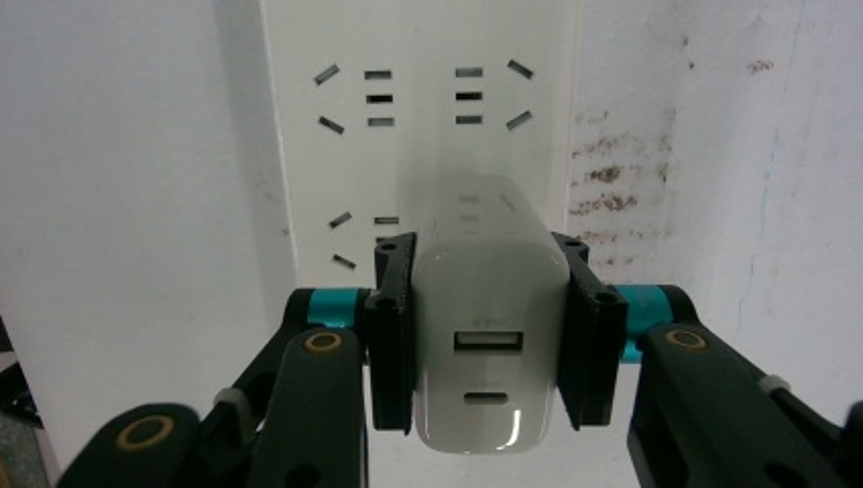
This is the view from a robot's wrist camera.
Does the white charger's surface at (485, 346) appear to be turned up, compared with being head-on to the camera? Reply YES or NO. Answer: NO
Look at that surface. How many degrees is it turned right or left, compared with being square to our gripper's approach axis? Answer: Right by 1 degree.
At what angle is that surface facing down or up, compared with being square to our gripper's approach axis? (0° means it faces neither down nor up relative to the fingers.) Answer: Down by 1 degree.
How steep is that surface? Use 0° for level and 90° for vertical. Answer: 2 degrees.
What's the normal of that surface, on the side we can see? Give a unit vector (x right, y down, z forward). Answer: (0.03, 0.32, -0.95)
